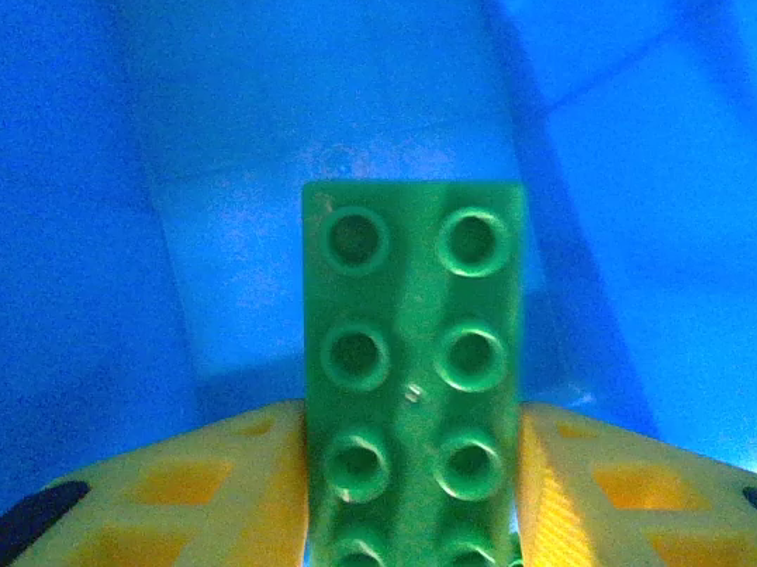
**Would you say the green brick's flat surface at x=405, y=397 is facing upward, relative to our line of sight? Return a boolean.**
false

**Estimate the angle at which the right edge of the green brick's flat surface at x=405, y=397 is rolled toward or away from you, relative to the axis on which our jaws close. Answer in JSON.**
{"direction": "away", "degrees": 2}

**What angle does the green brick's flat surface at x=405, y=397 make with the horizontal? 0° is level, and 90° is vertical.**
10 degrees

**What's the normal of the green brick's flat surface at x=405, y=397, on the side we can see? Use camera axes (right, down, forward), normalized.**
x=-0.04, y=0.18, z=-0.98

